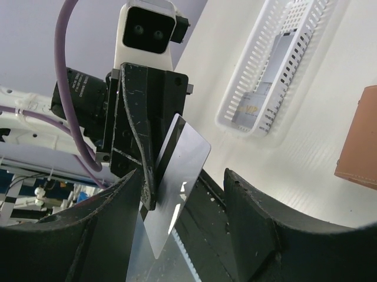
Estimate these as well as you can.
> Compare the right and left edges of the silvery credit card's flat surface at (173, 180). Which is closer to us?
Right.
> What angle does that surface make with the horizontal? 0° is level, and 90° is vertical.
6°.
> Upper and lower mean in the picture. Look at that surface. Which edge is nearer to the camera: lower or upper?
Lower.
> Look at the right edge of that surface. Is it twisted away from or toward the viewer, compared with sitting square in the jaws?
Toward.
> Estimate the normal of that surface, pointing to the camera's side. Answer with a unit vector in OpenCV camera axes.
x=-0.82, y=-0.21, z=-0.54
